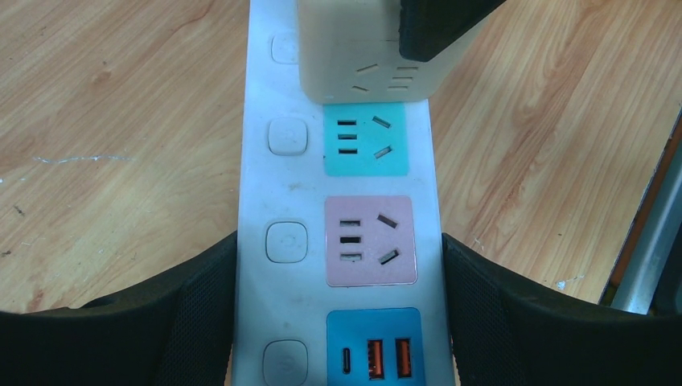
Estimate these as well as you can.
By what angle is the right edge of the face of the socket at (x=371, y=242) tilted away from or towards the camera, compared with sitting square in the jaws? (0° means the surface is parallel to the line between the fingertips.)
away by 4°
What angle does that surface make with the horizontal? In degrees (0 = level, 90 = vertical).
1°
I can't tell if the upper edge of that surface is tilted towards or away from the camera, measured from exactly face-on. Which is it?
away
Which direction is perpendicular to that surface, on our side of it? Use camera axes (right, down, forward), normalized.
x=0.06, y=-0.28, z=-0.96
